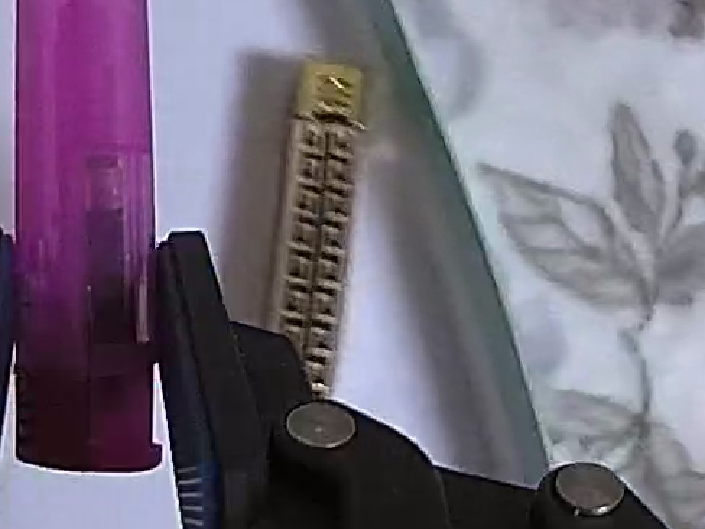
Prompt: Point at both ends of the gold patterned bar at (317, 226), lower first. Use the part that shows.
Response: (298, 392) and (329, 59)

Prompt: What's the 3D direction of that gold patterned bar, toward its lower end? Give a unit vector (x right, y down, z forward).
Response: (-0.07, 0.98, -0.20)

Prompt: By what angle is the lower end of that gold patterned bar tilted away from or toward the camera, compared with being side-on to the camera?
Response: Toward by 14°

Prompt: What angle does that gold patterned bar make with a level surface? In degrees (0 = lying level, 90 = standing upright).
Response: 1°

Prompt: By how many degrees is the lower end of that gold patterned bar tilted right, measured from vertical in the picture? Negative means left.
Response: -5

